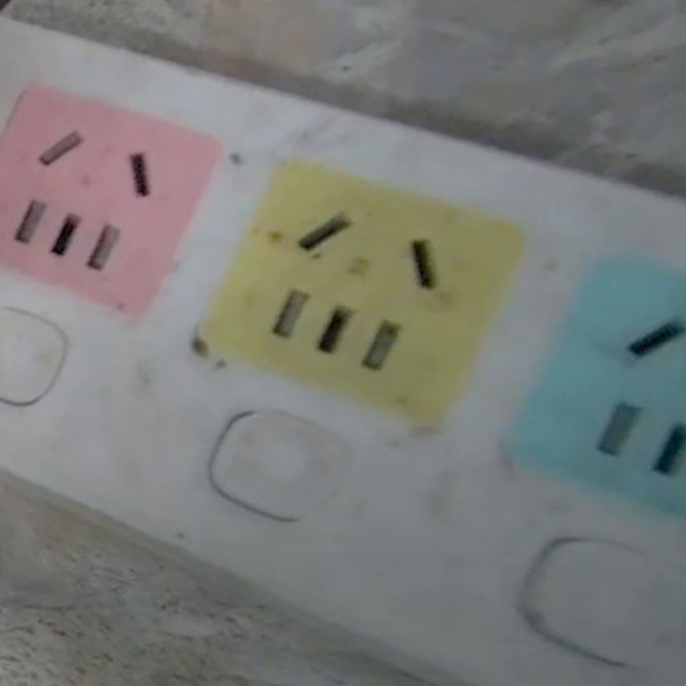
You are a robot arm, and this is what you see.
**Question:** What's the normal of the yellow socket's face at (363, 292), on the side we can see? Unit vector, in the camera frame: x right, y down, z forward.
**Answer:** x=0.37, y=-0.14, z=-0.92

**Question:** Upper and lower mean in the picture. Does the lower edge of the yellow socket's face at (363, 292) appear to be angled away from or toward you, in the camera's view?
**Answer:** toward

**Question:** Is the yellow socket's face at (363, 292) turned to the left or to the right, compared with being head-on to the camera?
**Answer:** right

